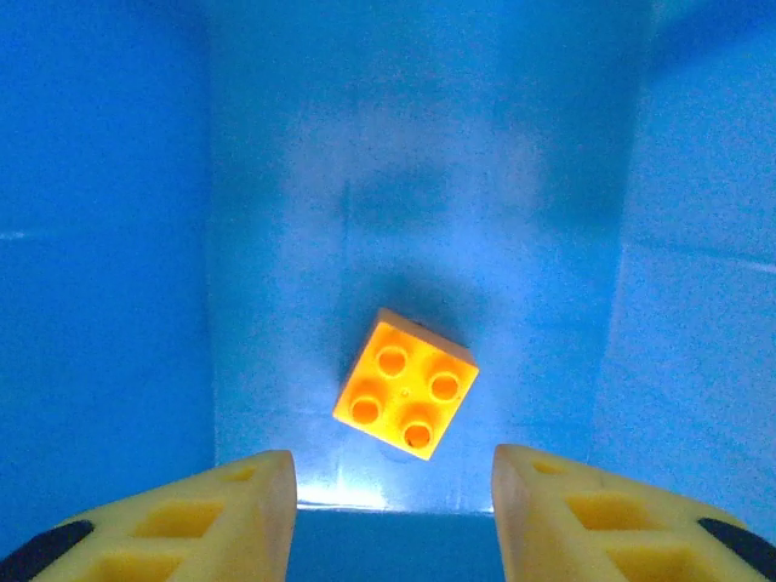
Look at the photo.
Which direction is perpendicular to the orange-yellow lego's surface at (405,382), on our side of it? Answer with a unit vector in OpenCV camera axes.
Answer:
[-0.01, 0.15, -0.99]
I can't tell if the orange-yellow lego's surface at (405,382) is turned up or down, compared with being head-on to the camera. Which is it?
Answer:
Down
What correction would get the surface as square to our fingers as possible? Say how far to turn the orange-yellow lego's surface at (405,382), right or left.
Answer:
0°
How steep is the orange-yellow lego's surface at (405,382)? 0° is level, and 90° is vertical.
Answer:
2°
